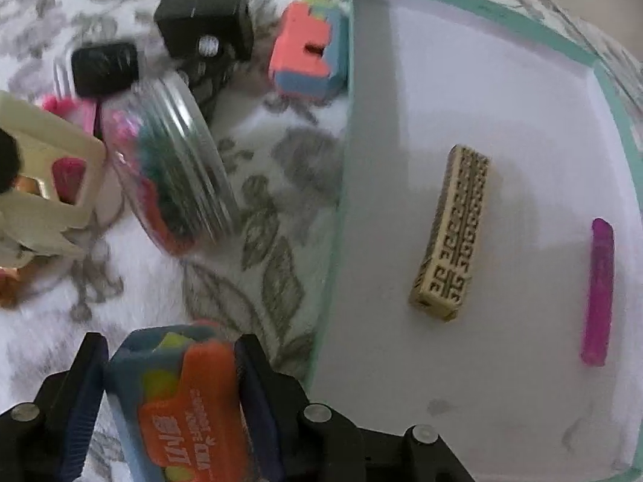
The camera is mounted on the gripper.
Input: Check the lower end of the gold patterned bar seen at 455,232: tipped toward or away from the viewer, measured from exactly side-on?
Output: toward
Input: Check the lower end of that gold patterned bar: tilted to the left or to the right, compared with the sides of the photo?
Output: left
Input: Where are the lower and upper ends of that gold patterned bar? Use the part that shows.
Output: 430,315 and 471,148
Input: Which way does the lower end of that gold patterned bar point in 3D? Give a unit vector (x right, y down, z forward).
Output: [-0.40, 0.83, -0.38]
